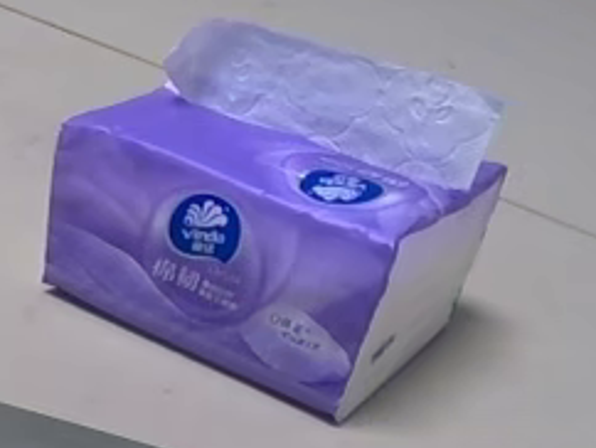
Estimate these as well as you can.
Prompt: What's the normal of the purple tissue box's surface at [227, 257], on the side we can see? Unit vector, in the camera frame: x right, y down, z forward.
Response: x=-0.44, y=0.19, z=-0.88

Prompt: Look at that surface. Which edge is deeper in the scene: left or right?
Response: The left edge.

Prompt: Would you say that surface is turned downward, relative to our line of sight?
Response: Yes.

